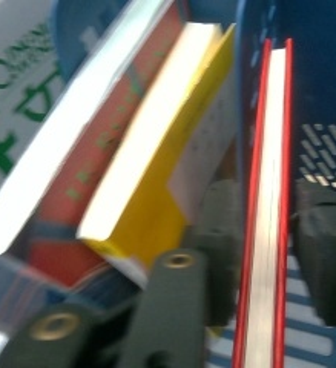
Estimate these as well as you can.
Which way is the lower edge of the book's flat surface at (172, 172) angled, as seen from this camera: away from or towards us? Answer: away from us
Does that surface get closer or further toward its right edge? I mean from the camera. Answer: further
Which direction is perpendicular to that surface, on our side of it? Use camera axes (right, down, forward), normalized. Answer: x=0.85, y=0.19, z=-0.49
